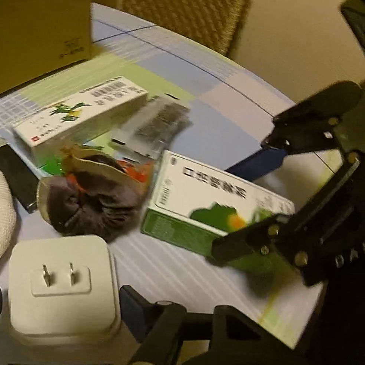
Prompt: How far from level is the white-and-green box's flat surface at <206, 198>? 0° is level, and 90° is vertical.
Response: 1 deg.

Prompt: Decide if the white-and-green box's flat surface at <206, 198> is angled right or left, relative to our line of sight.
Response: Right.

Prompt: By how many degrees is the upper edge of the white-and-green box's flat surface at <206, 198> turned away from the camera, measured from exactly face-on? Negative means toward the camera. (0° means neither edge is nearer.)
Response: 37

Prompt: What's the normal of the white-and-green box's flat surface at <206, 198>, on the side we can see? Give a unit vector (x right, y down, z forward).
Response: [0.29, -0.60, -0.74]

